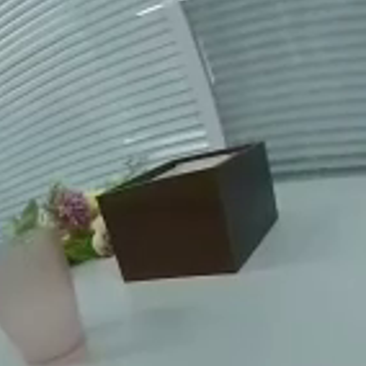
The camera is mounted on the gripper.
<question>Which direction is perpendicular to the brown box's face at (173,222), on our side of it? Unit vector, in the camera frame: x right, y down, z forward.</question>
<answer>[-0.33, 0.20, -0.92]</answer>
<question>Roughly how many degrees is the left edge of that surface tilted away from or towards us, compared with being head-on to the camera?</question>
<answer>Away by 22 degrees</answer>
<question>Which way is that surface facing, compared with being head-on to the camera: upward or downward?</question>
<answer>Down</answer>
